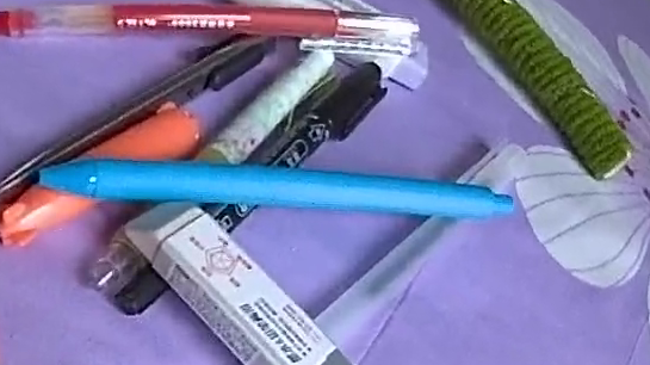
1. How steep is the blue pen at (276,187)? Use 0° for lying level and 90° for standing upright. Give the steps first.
Ends: right (512,207); left (37,177)
Axis, left to right (right, down, forward): x=0.88, y=0.05, z=0.48
Up: x=0.38, y=-0.64, z=-0.67
Result: 1 degree
